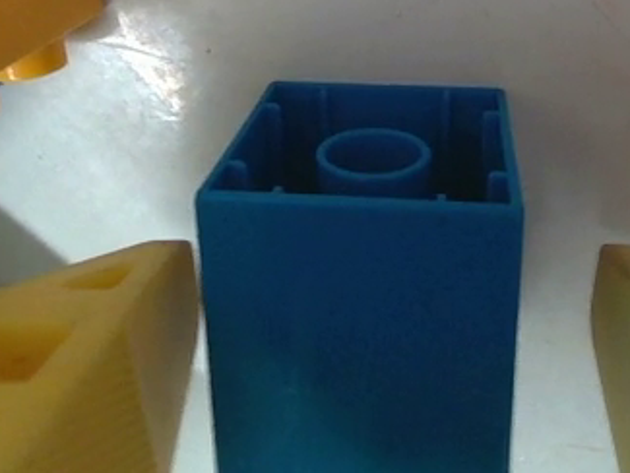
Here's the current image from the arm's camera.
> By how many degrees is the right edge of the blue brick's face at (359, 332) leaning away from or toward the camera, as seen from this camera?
7 deg toward the camera
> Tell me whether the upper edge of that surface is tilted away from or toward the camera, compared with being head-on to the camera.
Toward the camera
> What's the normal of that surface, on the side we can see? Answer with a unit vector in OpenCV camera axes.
(-0.15, 0.50, -0.85)
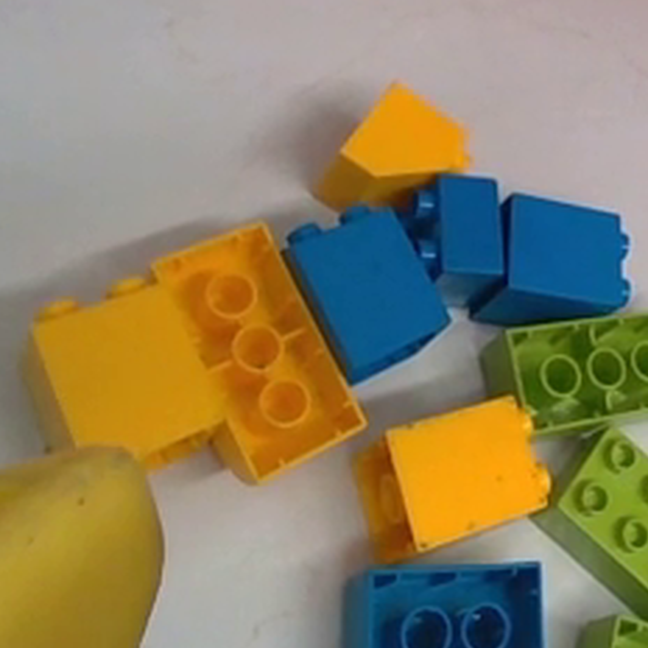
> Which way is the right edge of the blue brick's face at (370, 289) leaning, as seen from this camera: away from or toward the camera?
Away from the camera
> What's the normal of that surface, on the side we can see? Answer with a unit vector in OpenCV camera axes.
(0.23, -0.29, -0.93)
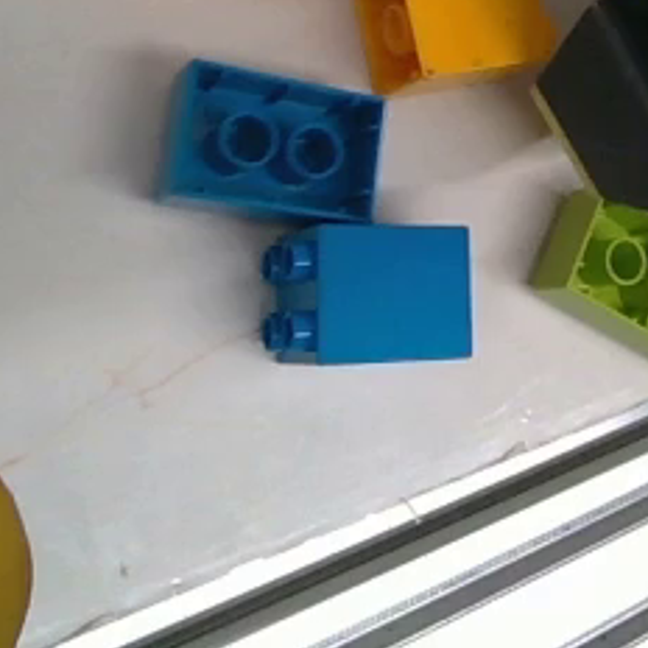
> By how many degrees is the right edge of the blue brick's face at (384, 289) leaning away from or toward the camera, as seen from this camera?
22 deg away from the camera
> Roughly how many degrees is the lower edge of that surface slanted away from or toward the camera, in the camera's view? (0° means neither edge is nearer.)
1 deg toward the camera
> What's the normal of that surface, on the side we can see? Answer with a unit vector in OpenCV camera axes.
(0.32, 0.01, -0.95)
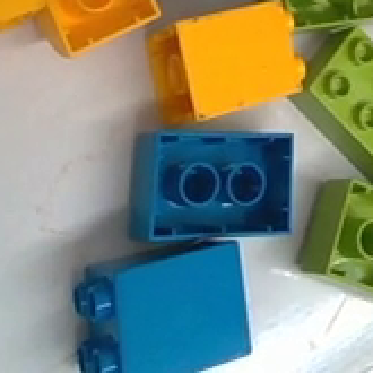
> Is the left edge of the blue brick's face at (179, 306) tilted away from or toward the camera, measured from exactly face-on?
Toward the camera
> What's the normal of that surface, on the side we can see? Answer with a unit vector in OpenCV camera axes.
(0.34, 0.00, -0.94)
